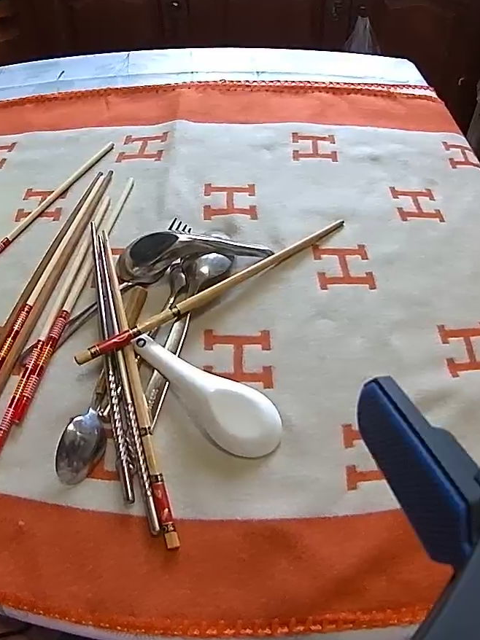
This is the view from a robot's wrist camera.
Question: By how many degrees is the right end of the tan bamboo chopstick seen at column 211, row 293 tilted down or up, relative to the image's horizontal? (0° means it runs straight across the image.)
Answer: Up by 28°

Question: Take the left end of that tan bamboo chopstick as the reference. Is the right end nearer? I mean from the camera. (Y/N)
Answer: N

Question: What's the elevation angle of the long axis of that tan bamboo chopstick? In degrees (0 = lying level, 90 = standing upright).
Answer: 5°

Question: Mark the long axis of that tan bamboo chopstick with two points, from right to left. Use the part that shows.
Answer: column 344, row 221 and column 75, row 361

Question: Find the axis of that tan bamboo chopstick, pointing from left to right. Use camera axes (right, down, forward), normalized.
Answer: [0.80, -0.45, 0.40]

